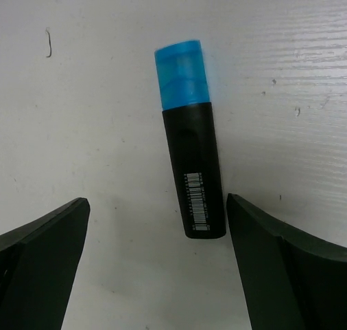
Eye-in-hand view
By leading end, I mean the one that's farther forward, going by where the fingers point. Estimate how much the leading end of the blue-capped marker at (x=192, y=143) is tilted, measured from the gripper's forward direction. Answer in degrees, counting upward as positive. 47
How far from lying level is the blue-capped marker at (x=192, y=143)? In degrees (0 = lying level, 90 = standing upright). 3°
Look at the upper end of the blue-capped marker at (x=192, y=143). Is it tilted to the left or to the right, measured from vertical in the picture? To the left
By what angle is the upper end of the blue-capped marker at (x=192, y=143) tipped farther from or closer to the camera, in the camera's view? 4° closer to the camera
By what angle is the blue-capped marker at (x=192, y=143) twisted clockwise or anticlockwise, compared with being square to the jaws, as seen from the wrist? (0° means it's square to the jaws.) 13° anticlockwise
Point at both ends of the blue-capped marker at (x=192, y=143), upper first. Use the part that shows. (x=175, y=43) and (x=208, y=238)
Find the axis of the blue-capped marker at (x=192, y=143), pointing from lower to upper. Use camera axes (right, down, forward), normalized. [-0.18, -0.98, -0.12]
